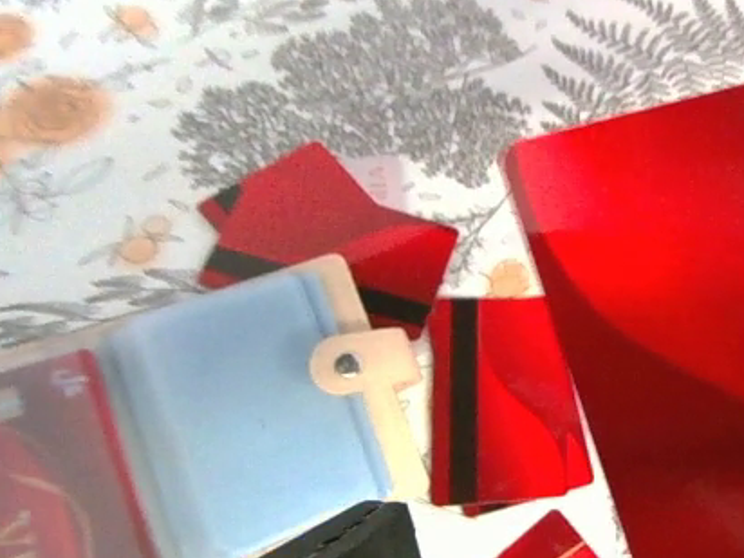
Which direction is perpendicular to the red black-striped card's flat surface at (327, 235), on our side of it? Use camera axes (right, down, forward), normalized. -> (-0.07, -0.35, -0.93)
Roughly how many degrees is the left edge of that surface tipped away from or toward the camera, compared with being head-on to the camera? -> 6 degrees away
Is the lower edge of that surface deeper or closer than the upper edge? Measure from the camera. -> closer
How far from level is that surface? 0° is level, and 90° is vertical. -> 1 degree
